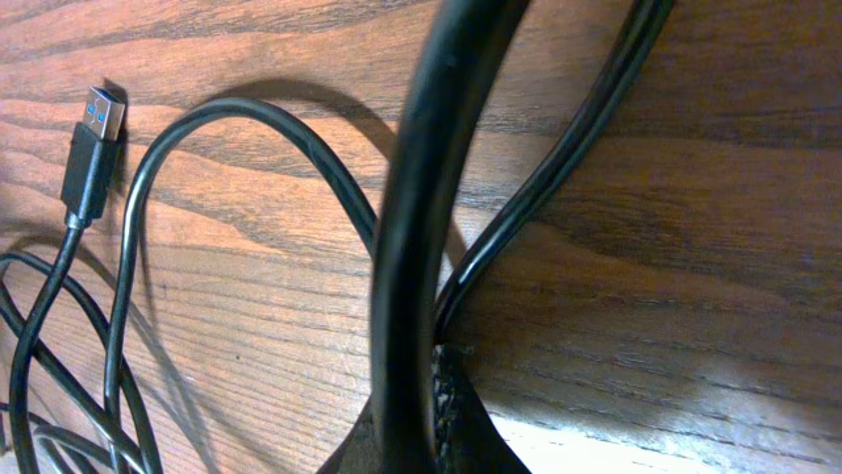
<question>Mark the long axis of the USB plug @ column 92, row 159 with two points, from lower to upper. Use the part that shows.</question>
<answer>column 76, row 227 and column 108, row 91</answer>
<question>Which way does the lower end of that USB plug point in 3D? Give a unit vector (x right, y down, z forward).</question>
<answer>x=-0.49, y=0.79, z=0.37</answer>
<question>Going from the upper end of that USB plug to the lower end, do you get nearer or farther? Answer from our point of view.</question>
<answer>Farther.</answer>
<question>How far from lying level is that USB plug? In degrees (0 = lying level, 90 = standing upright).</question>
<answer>7 degrees.</answer>
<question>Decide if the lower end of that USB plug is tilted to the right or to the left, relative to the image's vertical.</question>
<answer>Left.</answer>
